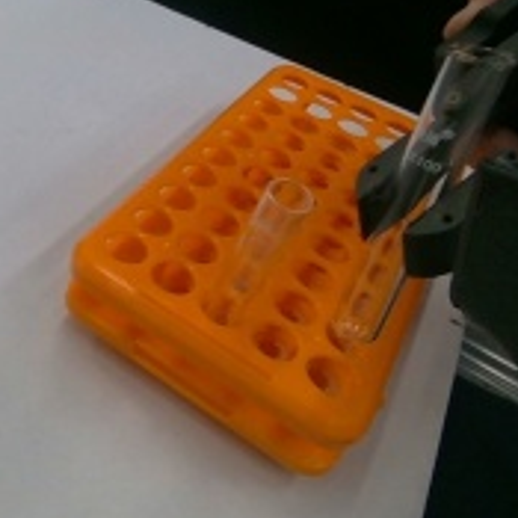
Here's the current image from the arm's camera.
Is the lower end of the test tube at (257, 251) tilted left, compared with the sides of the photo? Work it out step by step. Ends: lower (217, 320); upper (298, 182)
Result: yes
